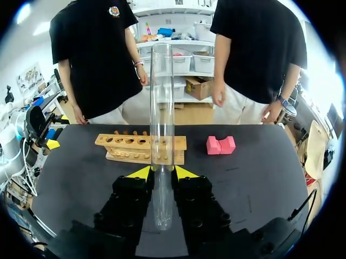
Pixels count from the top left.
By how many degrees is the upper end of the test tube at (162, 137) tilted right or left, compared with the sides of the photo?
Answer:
Left by 1°.
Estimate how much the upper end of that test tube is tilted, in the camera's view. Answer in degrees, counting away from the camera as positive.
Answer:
1
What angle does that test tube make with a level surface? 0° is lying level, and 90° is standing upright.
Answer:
38°.
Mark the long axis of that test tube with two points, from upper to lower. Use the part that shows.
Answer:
(162, 43) and (164, 230)
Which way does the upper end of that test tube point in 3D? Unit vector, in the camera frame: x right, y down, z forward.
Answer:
[-0.02, -1.00, 0.08]
